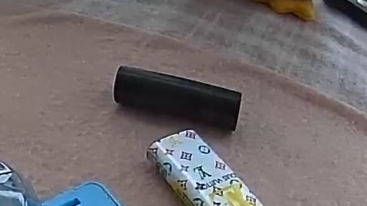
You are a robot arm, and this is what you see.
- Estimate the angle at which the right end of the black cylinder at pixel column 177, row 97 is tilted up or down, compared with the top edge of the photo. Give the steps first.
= Ends: right column 239, row 114; left column 114, row 83
Result: 14° down
